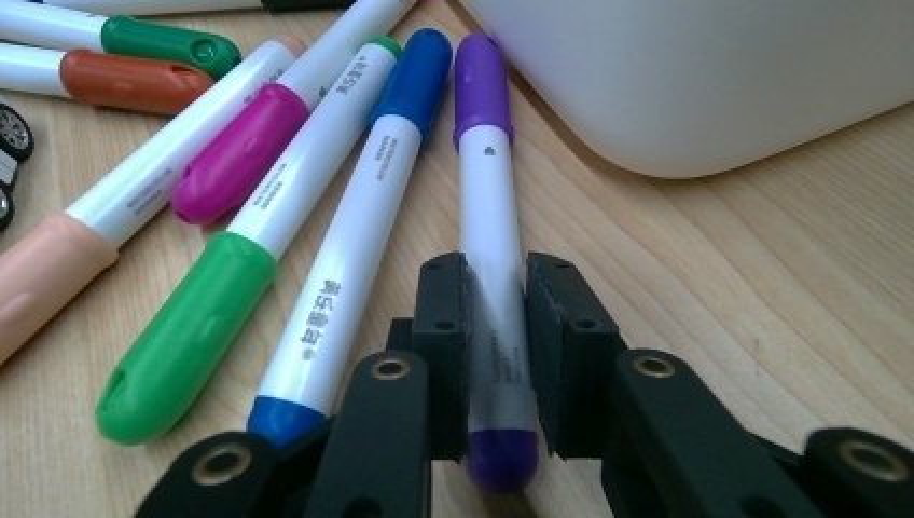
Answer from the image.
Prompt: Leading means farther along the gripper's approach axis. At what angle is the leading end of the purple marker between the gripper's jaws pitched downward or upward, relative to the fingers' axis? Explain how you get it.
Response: Ends: upper column 476, row 35; lower column 507, row 491
Axis, lower to upper (right, down, forward): [-0.02, -0.86, 0.51]
Fingers: [-0.01, -0.31, 0.95]
Result: upward by 41 degrees

